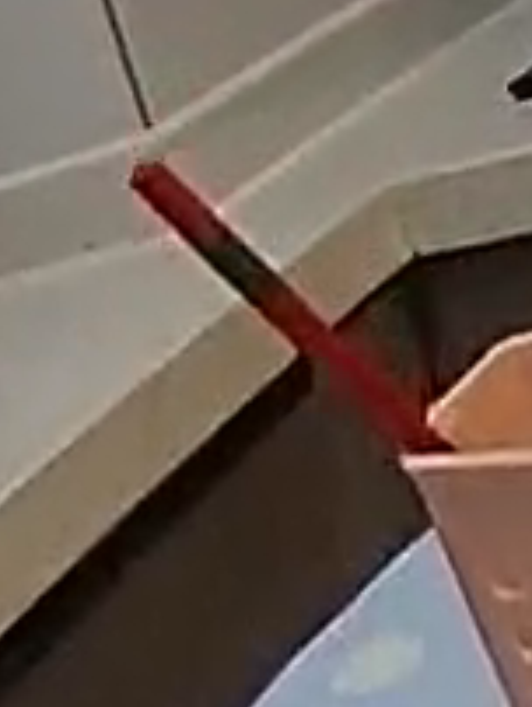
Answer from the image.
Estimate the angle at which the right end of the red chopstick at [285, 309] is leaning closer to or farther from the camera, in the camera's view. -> farther by 14 deg
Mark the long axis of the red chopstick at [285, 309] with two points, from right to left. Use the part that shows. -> [437, 455] and [136, 160]
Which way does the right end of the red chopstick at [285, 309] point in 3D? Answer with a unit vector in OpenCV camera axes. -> [0.72, 0.65, 0.25]
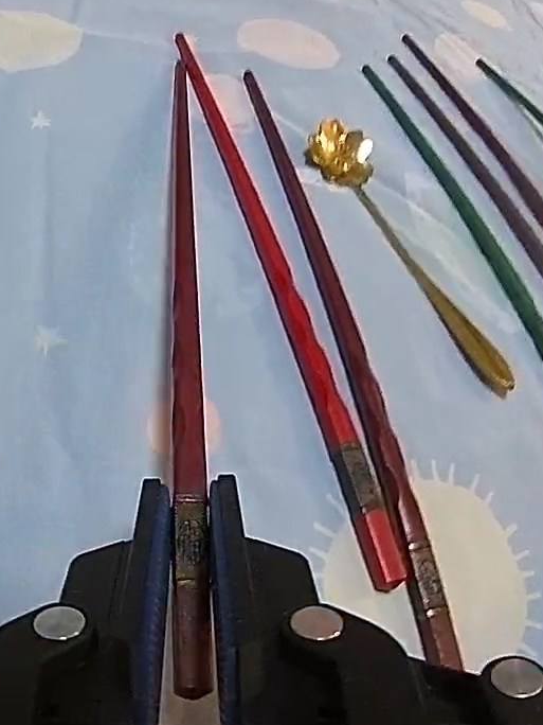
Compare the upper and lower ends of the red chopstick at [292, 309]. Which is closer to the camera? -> lower
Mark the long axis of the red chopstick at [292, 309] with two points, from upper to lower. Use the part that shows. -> [176, 34] and [393, 589]
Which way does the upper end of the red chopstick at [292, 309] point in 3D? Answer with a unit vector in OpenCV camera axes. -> [-0.29, -0.84, 0.45]
